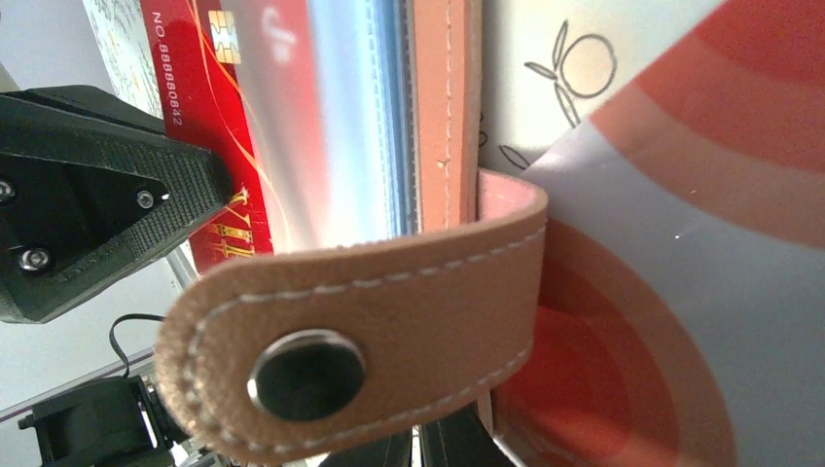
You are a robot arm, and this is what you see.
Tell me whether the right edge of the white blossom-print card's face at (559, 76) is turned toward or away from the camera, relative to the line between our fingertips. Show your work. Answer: Normal (right, down, forward): [-0.77, 0.33, -0.55]
Line between the fingertips: [1.00, -0.01, -0.04]
Result: Toward the camera
